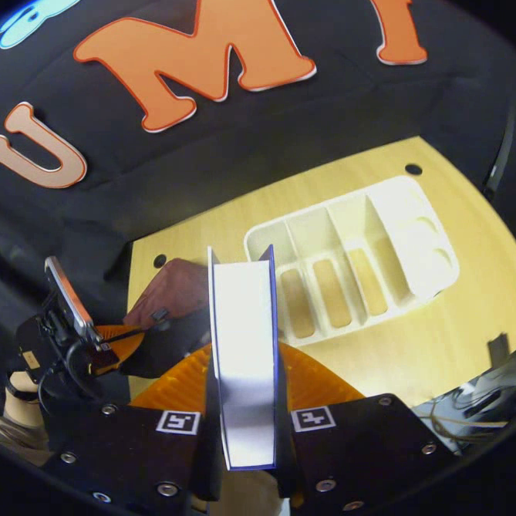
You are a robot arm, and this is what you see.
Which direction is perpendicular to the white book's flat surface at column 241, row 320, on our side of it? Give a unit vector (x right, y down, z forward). [0.02, -0.11, -0.99]
